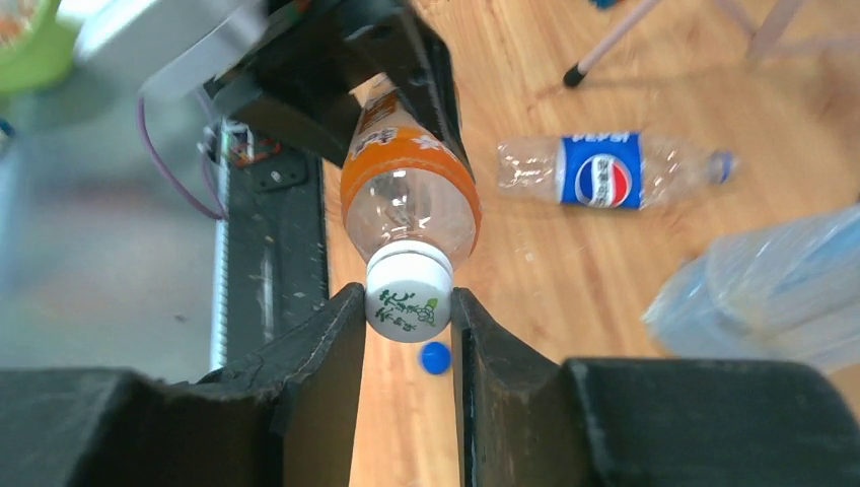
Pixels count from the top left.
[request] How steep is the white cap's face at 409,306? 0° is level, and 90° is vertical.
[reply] 51 degrees
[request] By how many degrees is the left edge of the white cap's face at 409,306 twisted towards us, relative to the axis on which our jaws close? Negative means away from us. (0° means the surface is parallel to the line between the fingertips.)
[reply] 2
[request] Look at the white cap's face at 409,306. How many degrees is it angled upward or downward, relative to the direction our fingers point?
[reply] up by 23 degrees
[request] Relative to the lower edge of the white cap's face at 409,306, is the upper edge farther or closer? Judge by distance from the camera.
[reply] closer
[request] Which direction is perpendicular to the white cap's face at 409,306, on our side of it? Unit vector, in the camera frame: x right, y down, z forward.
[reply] [0.03, 0.46, -0.89]
